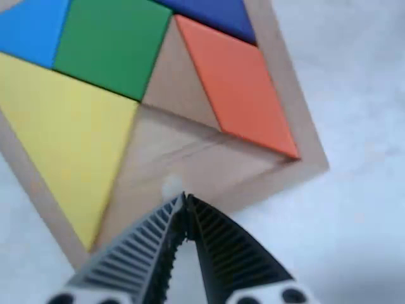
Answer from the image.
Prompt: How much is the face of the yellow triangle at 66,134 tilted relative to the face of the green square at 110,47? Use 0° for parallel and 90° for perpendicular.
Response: 1°

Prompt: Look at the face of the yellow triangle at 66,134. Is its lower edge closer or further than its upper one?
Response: Further

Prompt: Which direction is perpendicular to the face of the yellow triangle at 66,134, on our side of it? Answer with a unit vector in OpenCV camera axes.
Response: [0.01, 0.23, -0.97]

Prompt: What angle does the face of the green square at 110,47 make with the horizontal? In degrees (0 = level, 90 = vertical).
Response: 1°

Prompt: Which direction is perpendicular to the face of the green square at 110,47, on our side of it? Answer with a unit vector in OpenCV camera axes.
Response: [0.01, 0.20, -0.98]

